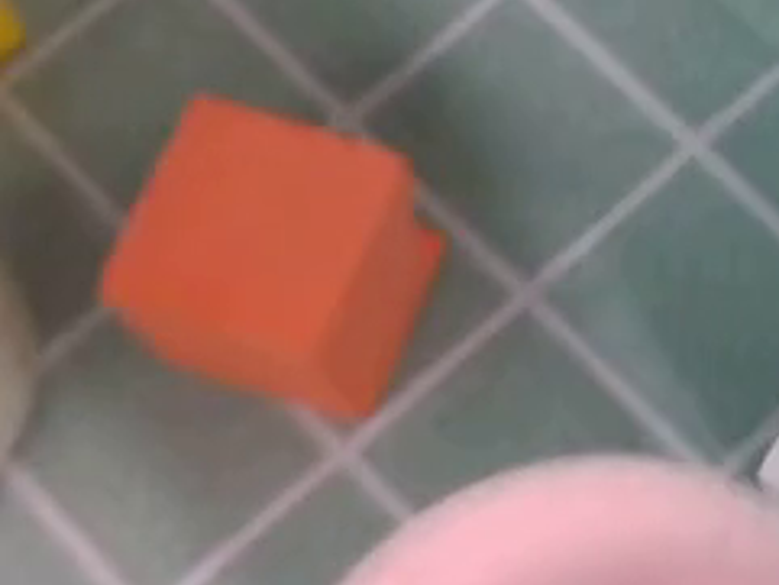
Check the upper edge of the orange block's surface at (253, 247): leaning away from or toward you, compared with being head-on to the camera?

Away from me.

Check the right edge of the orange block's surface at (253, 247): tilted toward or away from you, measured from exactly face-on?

Toward me.

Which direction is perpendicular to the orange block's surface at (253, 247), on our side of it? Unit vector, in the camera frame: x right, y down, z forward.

(-0.17, -0.32, -0.93)

